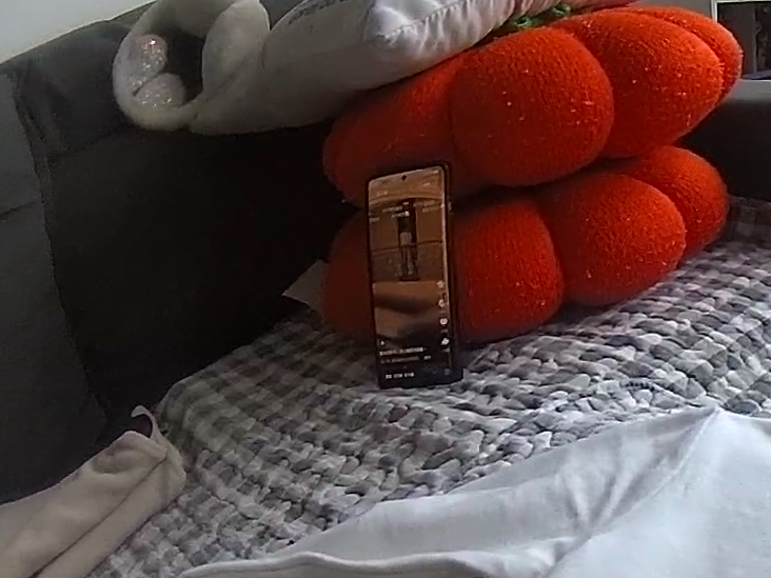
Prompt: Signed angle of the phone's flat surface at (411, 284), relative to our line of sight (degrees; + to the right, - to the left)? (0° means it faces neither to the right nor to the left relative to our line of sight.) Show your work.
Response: Normal (right, down, forward): (-0.57, 0.07, -0.82)
Result: -33

